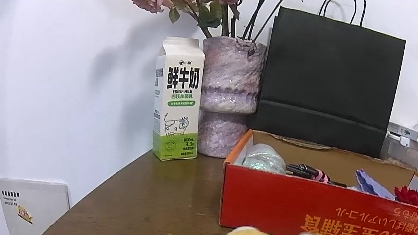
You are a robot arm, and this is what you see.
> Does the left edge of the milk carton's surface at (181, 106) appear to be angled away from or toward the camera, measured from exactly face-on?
Toward the camera
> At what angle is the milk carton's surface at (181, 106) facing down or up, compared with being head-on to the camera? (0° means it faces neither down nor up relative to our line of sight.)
Down by 6°
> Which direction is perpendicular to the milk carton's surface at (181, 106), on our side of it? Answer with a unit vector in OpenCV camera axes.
[0.39, 0.15, -0.91]
